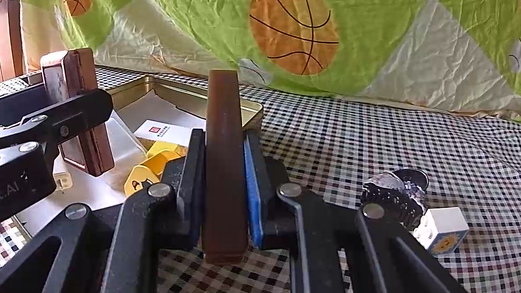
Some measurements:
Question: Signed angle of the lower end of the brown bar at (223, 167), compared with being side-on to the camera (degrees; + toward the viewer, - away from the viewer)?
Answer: 35

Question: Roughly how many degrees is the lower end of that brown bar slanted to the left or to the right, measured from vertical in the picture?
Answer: 2° right.

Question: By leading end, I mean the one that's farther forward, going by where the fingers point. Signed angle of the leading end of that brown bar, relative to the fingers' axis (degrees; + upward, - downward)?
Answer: 24

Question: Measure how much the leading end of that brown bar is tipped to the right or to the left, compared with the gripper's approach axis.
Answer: 1° left.

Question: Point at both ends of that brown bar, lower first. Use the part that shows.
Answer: (227, 264) and (220, 70)

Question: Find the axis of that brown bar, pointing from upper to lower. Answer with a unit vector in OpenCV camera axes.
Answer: (0.12, 0.82, -0.56)

